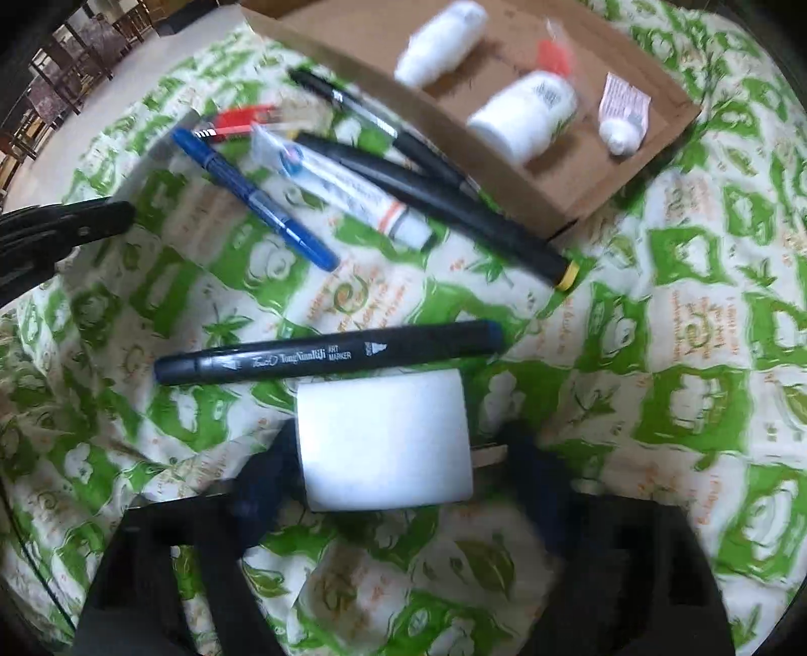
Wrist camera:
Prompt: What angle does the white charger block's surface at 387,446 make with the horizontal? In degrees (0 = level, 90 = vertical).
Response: 6 deg

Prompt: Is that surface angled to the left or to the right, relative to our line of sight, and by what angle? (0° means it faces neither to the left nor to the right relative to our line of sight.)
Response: Left by 3 deg

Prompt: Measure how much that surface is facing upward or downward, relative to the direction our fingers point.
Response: Up by 28 deg

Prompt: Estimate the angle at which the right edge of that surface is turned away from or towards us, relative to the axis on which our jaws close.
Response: 0 deg

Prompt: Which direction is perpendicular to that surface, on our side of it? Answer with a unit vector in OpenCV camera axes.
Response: x=0.00, y=-0.26, z=-0.96

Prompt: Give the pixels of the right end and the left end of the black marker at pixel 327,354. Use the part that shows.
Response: 503,335 and 154,371

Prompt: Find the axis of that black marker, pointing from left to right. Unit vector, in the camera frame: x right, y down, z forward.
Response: x=0.99, y=-0.10, z=0.05

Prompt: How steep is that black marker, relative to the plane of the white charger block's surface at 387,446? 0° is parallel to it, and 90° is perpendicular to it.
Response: 1 deg

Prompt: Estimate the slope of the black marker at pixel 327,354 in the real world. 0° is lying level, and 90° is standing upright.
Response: 3 deg

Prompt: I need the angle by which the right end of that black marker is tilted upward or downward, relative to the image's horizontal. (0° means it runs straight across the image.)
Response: Up by 6 deg

